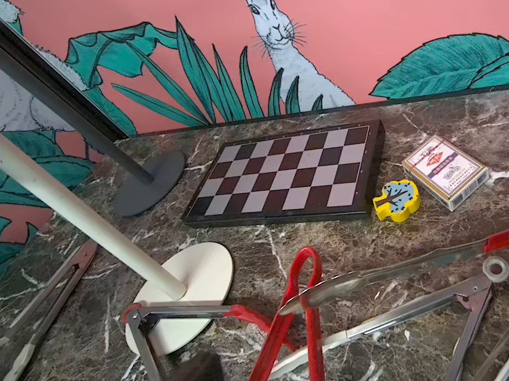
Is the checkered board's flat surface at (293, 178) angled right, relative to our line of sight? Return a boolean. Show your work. Normal (right, down, forward): x=-0.54, y=-0.60, z=-0.59
Result: False
